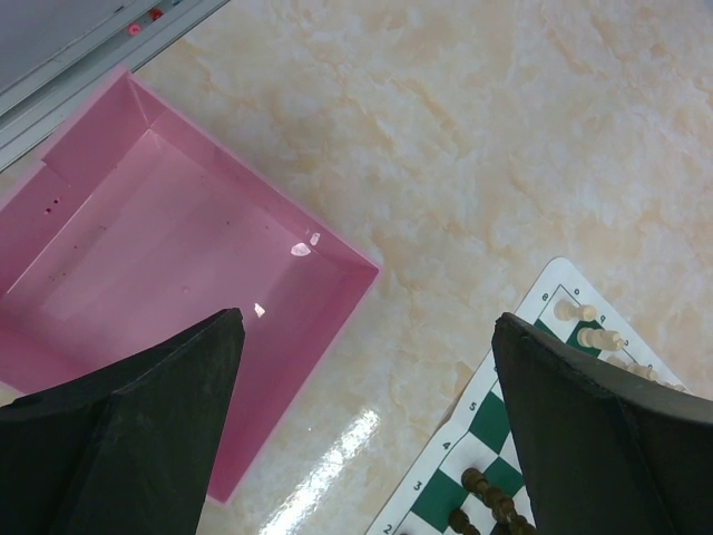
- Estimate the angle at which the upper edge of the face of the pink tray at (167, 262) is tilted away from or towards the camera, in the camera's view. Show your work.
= Normal (right, down, forward): x=0.30, y=-0.03, z=-0.95
Result: away by 2°
